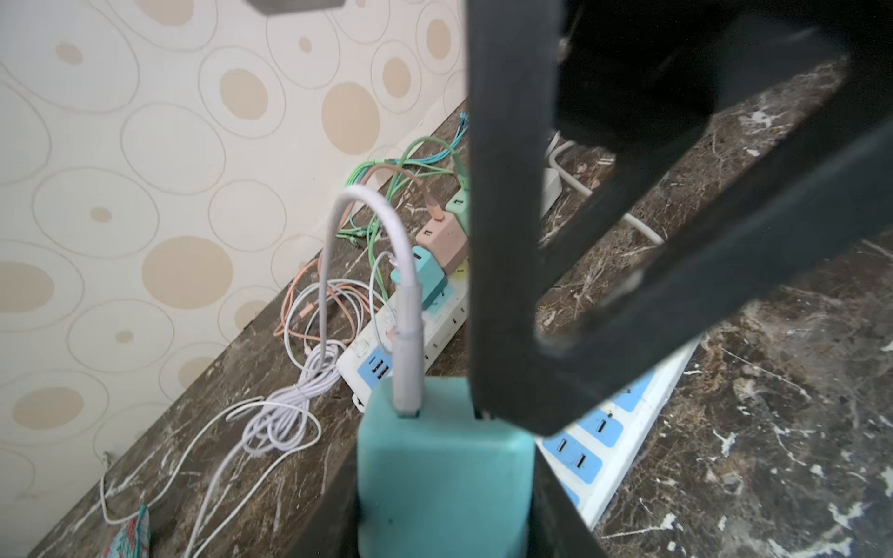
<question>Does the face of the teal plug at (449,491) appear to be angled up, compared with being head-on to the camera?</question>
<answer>no</answer>
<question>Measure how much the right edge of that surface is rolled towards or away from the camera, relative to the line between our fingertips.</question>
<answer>3 degrees towards the camera</answer>
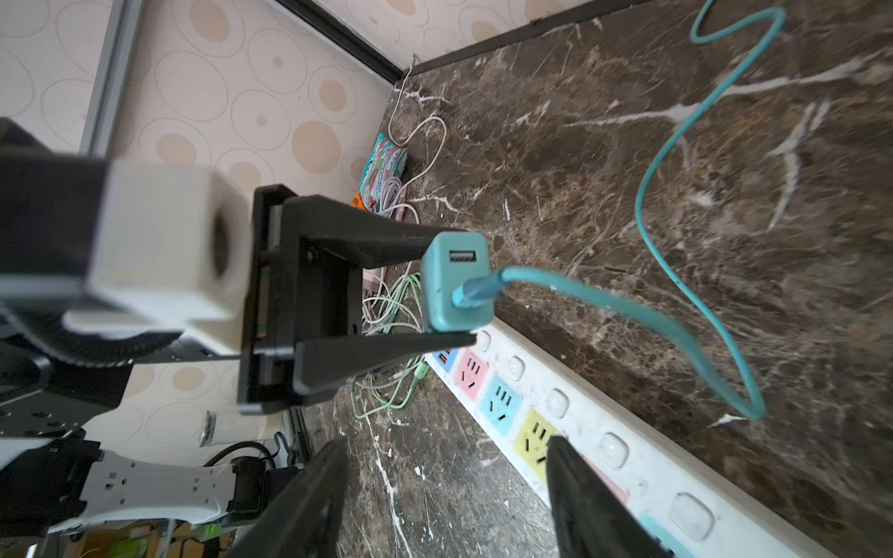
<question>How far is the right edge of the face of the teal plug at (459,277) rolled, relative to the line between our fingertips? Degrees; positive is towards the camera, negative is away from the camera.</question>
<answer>-9</answer>
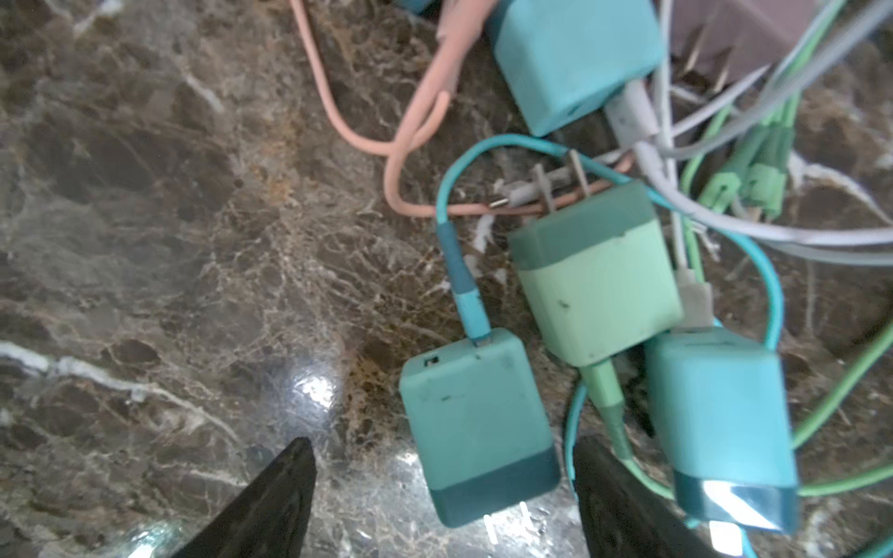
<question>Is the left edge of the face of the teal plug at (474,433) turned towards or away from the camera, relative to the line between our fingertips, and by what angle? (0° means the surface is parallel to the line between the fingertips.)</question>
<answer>1 degree towards the camera</answer>
